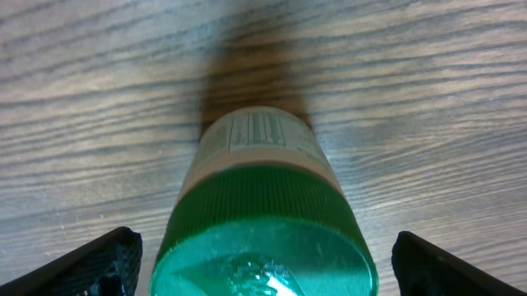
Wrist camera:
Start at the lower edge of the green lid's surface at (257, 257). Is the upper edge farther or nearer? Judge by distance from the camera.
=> Nearer
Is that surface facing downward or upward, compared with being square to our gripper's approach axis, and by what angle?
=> Upward by 5 deg
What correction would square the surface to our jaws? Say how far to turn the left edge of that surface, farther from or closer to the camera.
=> Turn it farther from the camera by 2 deg
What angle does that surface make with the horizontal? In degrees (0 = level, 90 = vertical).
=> 6 deg
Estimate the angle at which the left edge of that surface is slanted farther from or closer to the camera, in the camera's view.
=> Closer to the camera by 1 deg
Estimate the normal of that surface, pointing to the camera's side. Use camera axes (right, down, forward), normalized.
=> (0.03, 0.36, -0.93)
